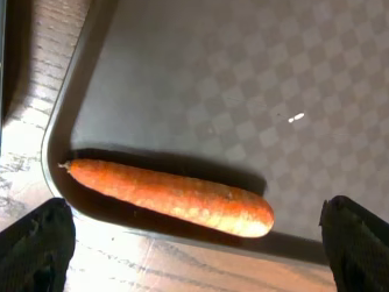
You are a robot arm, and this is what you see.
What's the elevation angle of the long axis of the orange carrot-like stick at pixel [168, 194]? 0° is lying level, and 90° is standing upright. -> 8 degrees
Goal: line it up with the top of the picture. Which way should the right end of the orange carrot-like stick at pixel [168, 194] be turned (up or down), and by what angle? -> turn it up by 15 degrees
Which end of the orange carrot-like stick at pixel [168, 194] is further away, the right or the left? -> right
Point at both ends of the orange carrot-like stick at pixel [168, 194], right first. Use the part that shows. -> [274, 221] and [64, 166]
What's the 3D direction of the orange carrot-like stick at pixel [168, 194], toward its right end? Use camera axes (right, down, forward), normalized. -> x=0.94, y=0.27, z=0.23
